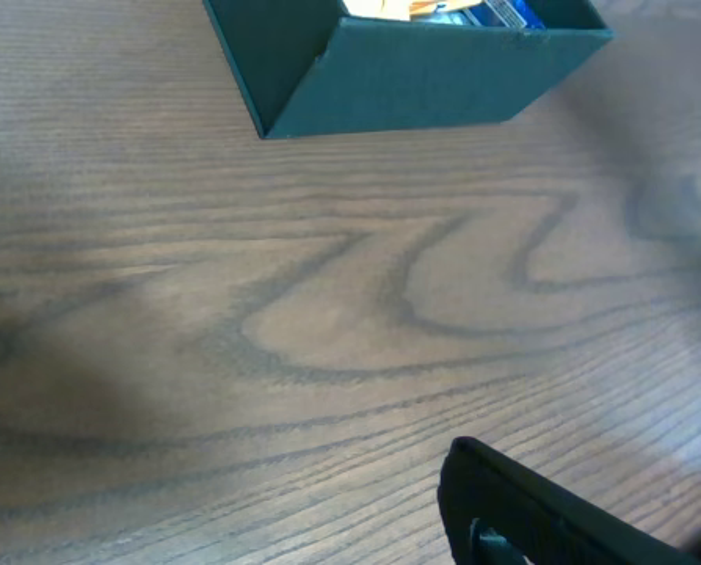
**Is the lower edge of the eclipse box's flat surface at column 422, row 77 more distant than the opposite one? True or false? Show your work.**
Normal (right, down, forward): x=0.38, y=0.91, z=-0.18
Result: True

